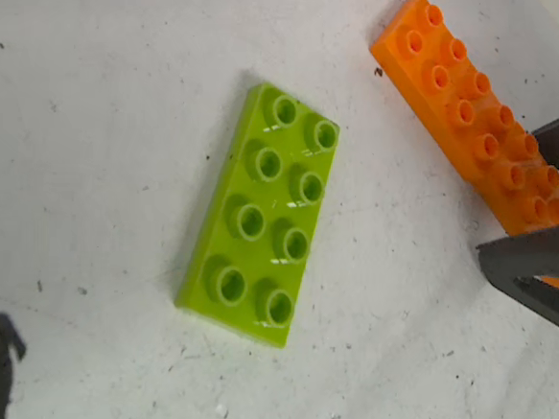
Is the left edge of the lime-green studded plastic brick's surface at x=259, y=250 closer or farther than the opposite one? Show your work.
Normal (right, down, forward): (0.53, -0.09, -0.85)
Result: Closer
